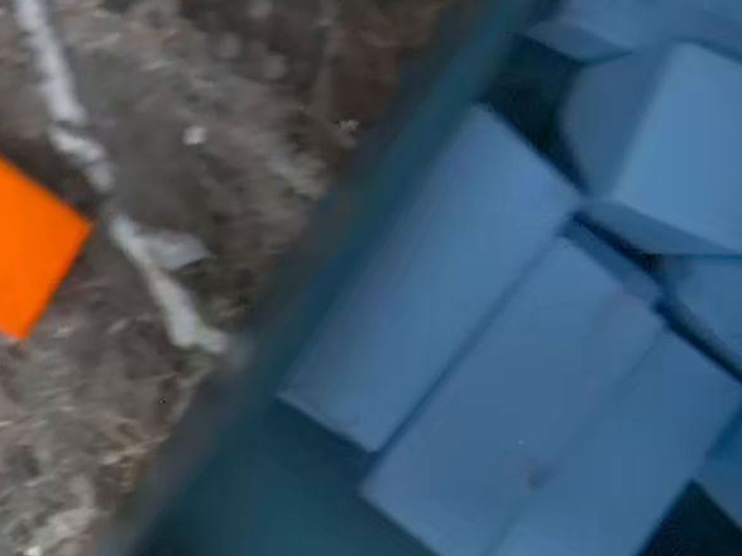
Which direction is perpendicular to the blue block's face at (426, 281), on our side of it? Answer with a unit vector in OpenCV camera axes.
x=0.41, y=0.09, z=-0.91
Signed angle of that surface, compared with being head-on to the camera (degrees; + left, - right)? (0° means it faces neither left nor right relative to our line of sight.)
-27
